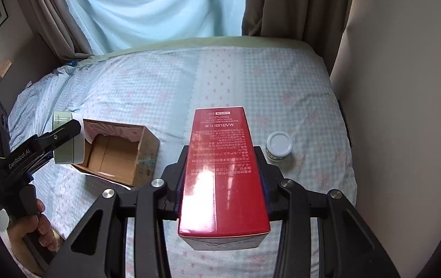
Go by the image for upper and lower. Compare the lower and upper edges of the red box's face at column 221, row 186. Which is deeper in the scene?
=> the upper edge
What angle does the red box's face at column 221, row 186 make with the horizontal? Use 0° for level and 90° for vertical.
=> 28°
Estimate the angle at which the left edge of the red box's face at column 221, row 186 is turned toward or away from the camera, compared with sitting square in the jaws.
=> 3° away from the camera
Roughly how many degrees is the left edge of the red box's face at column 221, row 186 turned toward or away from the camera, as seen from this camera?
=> 4° away from the camera
